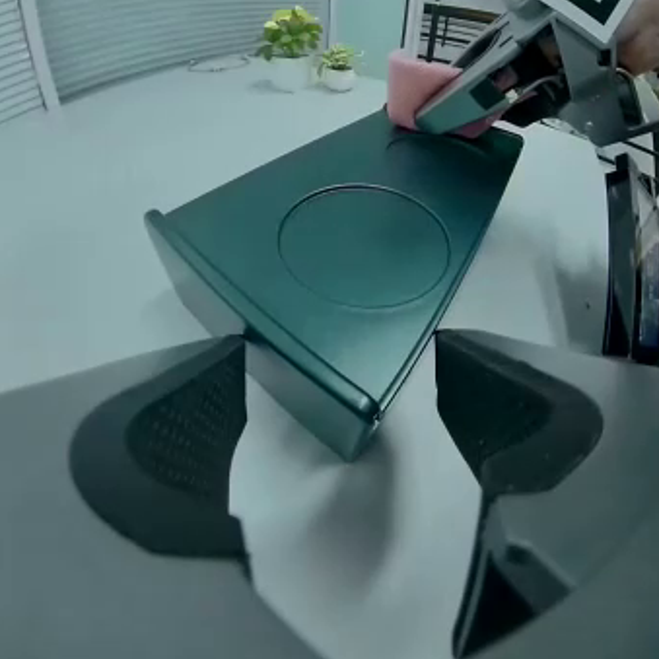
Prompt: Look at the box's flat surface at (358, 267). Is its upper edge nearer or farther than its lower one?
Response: Farther.

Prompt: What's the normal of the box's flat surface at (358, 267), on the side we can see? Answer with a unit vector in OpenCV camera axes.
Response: (0.02, -0.47, -0.88)

